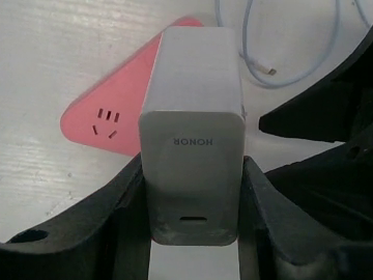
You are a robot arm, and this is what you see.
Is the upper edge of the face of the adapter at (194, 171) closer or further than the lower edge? Closer.
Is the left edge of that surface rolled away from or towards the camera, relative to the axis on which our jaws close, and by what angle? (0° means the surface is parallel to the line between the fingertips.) 3 degrees towards the camera.
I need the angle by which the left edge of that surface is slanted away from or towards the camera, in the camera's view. 0 degrees.
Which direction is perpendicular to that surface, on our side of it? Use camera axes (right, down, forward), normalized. [-0.01, 0.58, -0.81]
